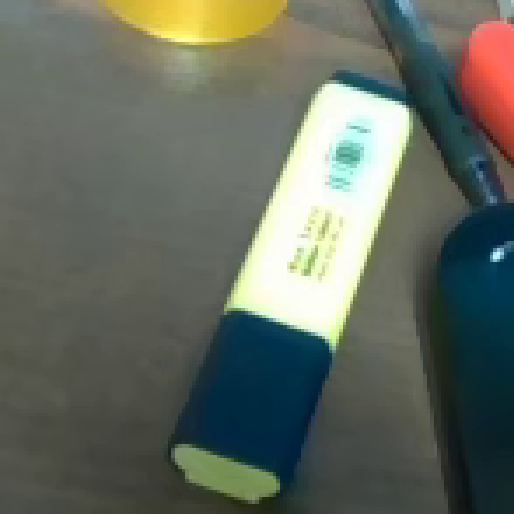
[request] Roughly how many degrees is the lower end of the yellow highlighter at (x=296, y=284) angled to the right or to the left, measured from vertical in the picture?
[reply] 20 deg left
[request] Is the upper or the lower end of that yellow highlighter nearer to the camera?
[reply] Lower
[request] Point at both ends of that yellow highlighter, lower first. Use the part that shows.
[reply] (x=220, y=492) and (x=371, y=81)
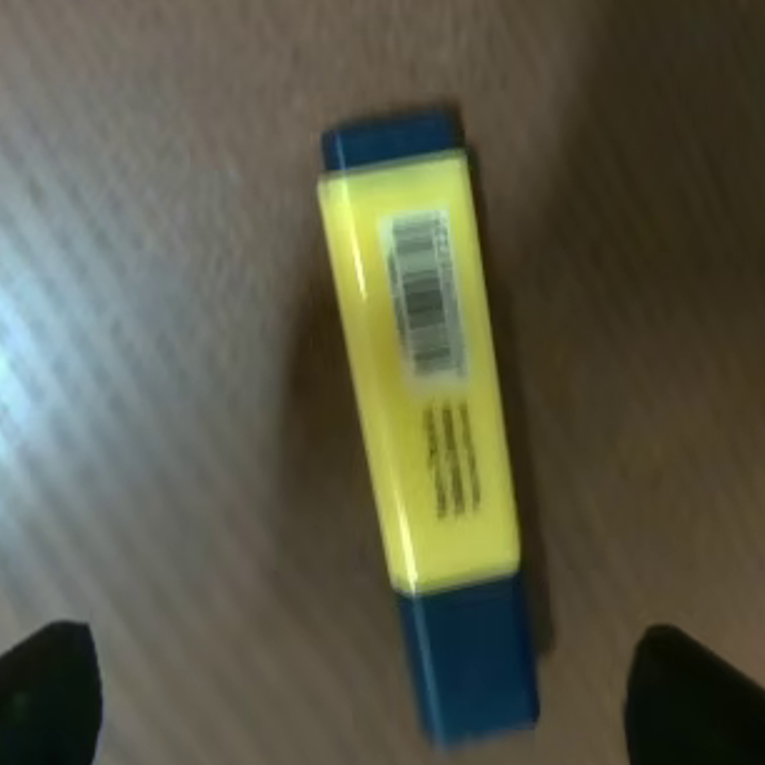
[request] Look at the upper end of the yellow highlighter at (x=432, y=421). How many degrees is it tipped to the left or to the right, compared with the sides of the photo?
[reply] 9 deg left
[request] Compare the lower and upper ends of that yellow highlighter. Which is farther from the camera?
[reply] Lower
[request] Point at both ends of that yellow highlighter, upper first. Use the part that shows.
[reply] (x=384, y=117) and (x=480, y=740)
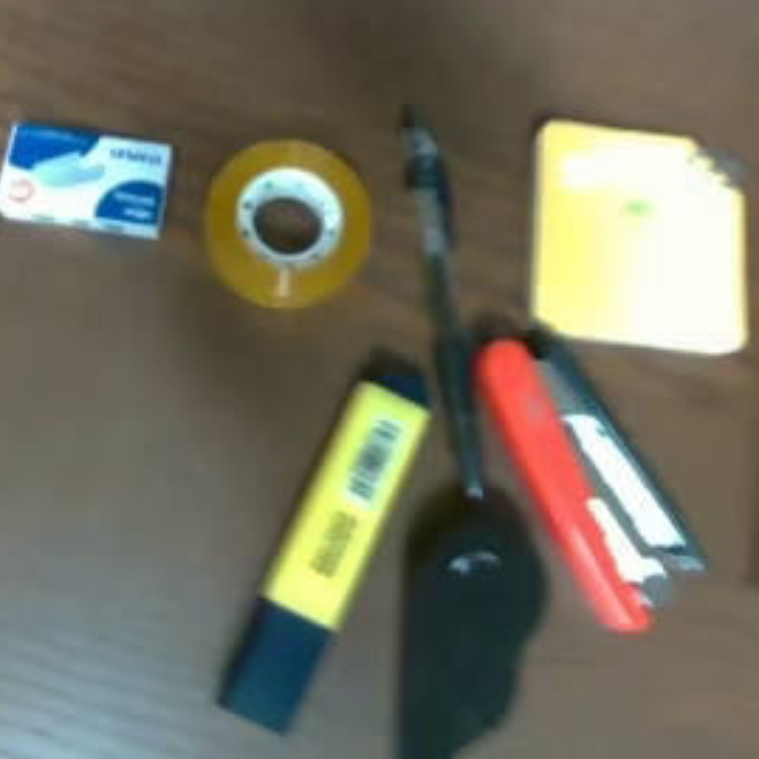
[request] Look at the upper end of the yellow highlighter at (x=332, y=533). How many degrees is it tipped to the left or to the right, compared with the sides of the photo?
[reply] 25 deg right
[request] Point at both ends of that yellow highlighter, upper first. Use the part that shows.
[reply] (x=408, y=367) and (x=248, y=717)
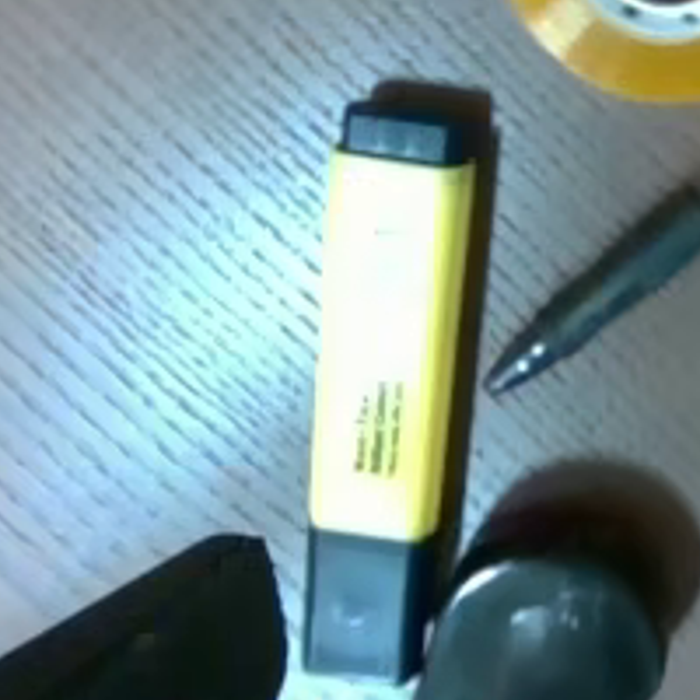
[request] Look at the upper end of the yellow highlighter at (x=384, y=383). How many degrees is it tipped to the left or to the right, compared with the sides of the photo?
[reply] 4 deg right
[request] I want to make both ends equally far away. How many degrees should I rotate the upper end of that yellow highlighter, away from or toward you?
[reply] Turn it 27 deg away from me
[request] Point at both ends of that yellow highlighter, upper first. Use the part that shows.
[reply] (x=402, y=106) and (x=366, y=681)
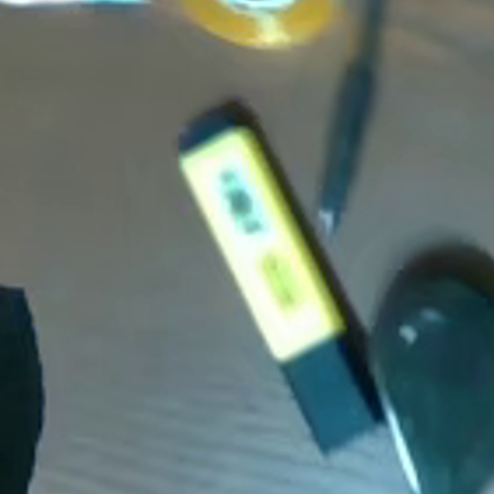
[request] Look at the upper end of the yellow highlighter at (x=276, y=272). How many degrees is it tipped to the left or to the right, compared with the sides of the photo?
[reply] 28 deg left
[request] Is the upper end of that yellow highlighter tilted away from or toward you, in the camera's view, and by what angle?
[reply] 2 deg away
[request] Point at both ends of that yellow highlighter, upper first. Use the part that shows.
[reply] (x=196, y=119) and (x=360, y=433)
